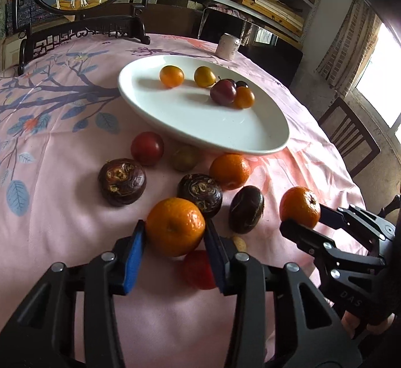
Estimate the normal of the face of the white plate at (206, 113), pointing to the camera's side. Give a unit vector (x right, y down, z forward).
x=0.33, y=-0.50, z=-0.80
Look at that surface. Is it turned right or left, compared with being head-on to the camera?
Right.
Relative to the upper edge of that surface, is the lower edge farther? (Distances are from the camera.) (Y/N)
N
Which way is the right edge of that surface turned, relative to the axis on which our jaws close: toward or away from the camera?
Away from the camera.
